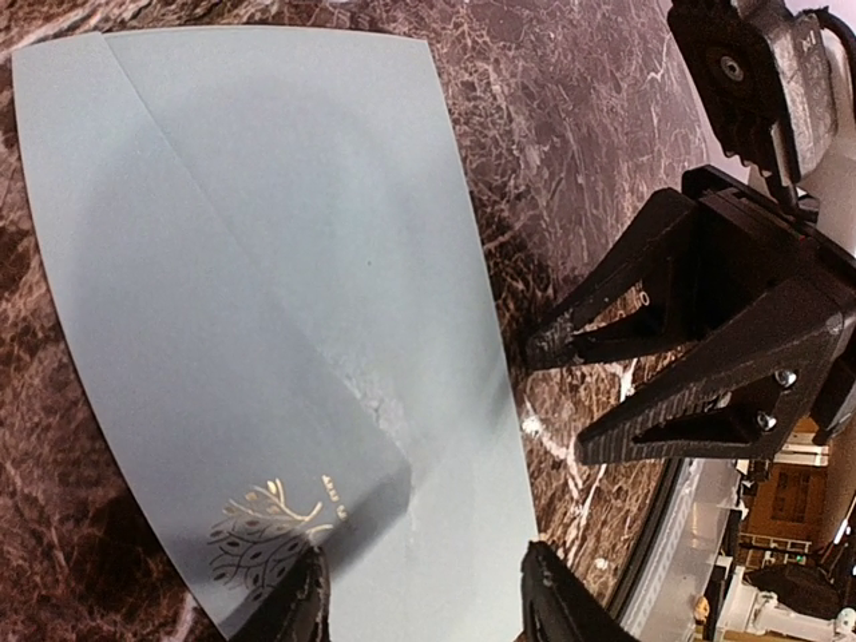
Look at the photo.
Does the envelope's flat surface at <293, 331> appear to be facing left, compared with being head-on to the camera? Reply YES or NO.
NO
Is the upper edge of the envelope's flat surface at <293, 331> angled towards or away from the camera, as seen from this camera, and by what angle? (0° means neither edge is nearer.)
Towards by 1°.
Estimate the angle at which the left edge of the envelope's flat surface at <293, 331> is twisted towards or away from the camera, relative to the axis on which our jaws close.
Towards by 43°.
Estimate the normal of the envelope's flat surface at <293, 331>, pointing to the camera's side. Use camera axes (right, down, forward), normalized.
[0.69, -0.01, -0.72]
